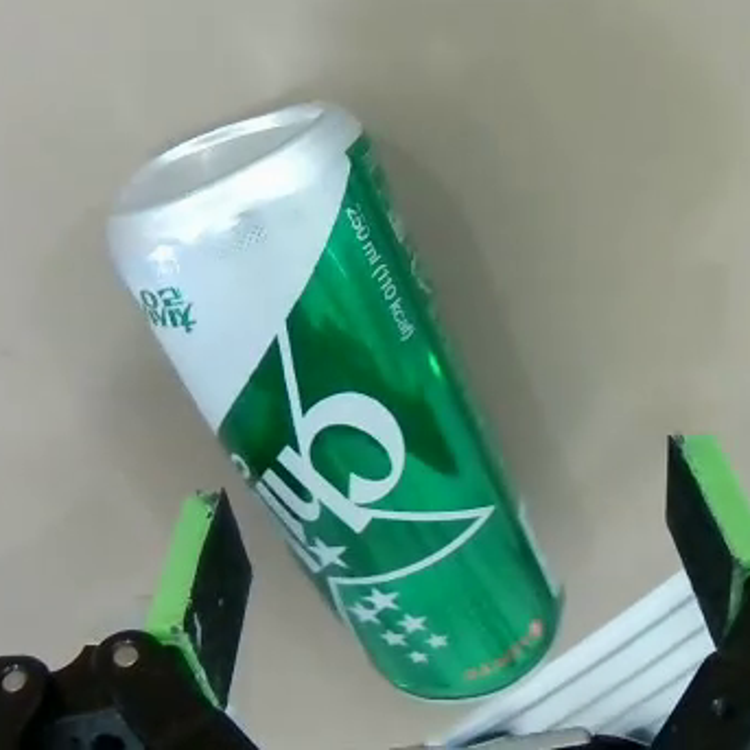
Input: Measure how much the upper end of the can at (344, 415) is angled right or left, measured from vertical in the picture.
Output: left by 27°
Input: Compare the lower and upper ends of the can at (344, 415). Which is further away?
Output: the lower end
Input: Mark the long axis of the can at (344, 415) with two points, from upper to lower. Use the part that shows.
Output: (207, 130) and (497, 692)
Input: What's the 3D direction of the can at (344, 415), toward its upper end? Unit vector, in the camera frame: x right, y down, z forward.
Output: x=-0.38, y=-0.81, z=-0.45
